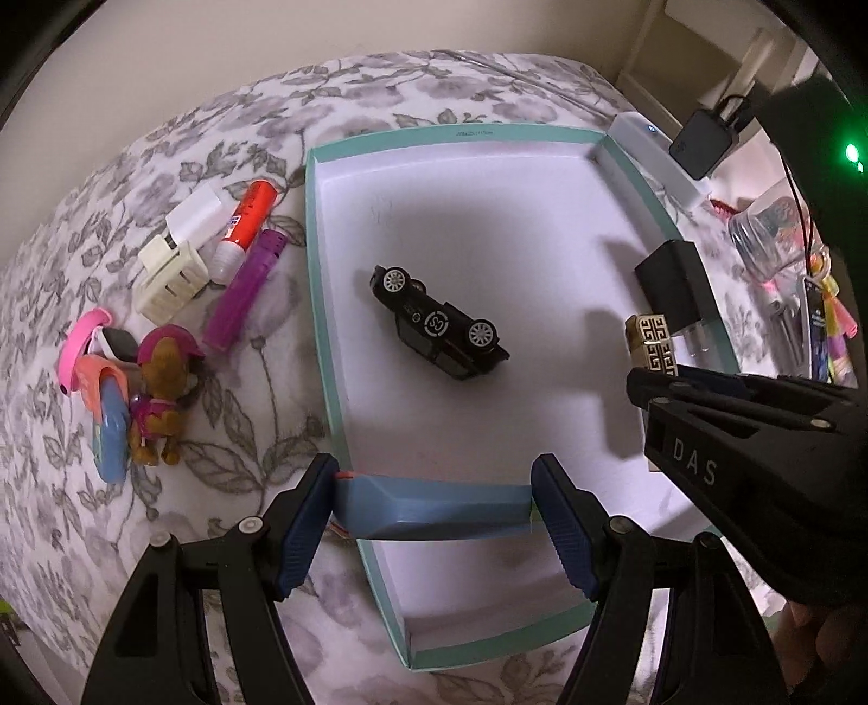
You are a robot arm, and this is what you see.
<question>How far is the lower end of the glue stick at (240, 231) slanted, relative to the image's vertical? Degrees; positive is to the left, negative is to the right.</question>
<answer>27</answer>
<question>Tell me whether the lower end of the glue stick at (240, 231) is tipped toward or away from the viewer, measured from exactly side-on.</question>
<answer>toward the viewer</answer>
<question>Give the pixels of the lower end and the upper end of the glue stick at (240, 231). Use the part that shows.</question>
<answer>(216, 283) and (268, 181)</answer>
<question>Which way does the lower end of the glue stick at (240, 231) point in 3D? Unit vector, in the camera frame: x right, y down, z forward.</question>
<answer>[-0.27, 0.94, -0.20]</answer>
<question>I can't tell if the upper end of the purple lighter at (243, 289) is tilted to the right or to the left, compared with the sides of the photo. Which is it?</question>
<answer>to the right</answer>
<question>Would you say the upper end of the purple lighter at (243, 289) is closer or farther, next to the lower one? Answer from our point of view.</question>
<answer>farther</answer>
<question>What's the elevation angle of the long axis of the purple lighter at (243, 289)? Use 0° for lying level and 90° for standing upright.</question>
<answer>2°</answer>
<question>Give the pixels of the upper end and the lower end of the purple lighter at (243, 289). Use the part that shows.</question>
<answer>(278, 231) and (213, 348)</answer>
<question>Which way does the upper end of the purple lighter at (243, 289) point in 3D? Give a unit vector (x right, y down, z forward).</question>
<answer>[0.36, -0.89, 0.28]</answer>
